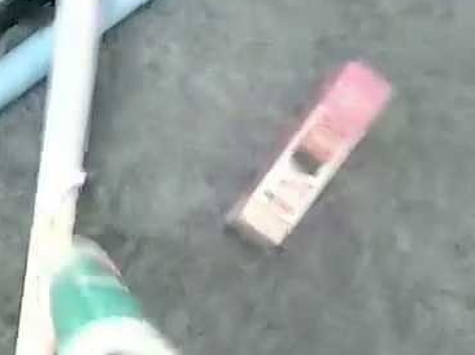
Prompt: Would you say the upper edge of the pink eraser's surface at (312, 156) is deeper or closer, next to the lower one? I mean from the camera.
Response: deeper

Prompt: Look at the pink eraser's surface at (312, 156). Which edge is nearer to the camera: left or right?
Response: left

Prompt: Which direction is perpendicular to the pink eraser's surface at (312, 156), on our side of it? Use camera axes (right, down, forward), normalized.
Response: (0.31, -0.16, -0.94)

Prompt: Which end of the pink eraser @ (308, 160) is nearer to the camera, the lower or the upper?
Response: lower

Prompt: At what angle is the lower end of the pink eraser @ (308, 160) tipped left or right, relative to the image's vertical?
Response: left by 37 degrees

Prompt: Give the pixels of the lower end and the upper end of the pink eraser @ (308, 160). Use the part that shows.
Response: (250, 238) and (374, 72)

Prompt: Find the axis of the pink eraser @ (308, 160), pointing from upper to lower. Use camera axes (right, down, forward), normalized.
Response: (-0.55, 0.77, -0.31)

